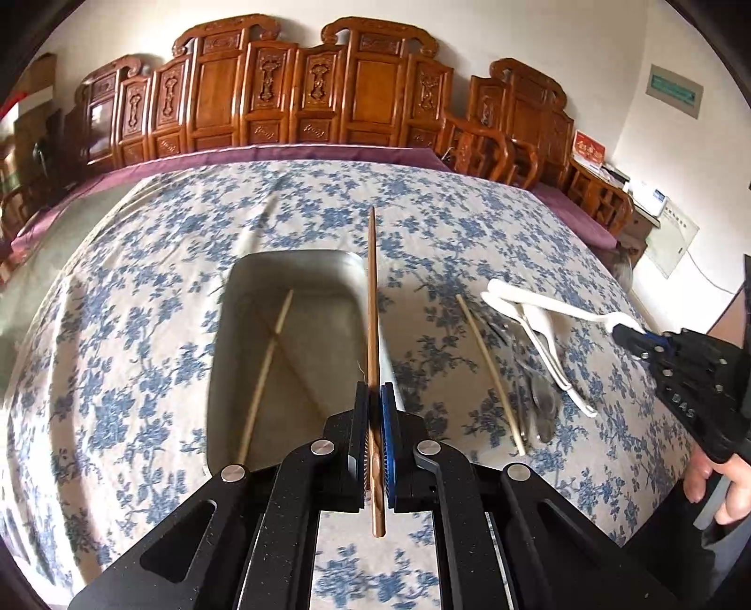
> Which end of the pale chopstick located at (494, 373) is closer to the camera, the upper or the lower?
lower
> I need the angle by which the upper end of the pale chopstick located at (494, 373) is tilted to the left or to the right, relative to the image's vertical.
22 degrees left
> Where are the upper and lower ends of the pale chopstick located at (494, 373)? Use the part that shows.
(458, 293) and (524, 455)
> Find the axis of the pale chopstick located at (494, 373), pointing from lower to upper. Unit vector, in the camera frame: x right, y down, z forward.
[-0.16, -0.73, 0.67]
